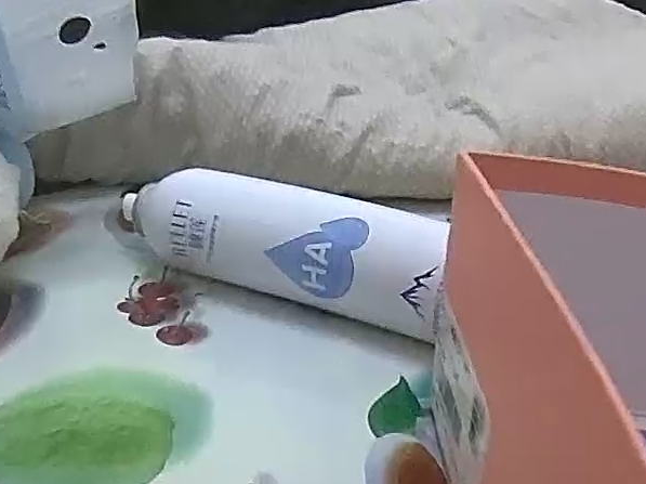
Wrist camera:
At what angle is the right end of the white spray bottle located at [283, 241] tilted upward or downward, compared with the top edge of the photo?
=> Down by 15 degrees
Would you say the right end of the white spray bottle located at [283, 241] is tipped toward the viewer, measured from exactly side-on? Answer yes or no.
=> Yes
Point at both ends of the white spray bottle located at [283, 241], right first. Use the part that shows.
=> [443, 289] and [120, 202]
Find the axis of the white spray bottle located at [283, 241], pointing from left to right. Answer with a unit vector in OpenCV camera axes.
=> x=0.89, y=0.24, z=-0.40
